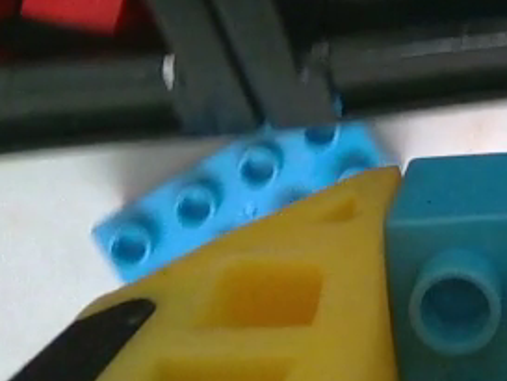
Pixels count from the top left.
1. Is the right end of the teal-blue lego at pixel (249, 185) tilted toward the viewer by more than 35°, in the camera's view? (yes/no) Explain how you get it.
Ends: right (379, 128); left (99, 251)
Axis, left to right (right, down, forward): x=0.89, y=-0.36, z=-0.27
Result: no
